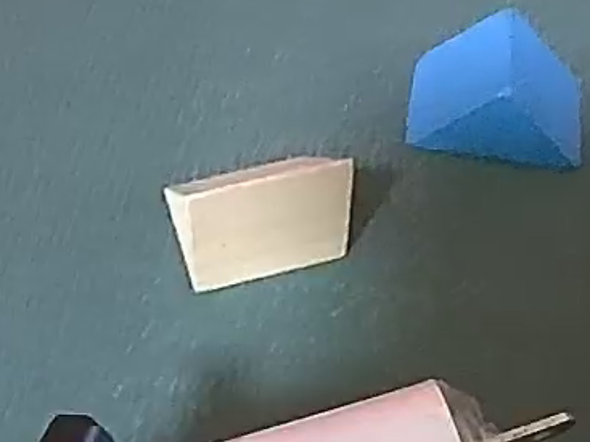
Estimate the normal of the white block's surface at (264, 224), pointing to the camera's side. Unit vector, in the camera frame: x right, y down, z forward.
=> (0.29, 0.57, -0.76)
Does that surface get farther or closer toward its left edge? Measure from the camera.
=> Closer
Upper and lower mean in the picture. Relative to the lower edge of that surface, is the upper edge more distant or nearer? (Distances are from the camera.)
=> Nearer
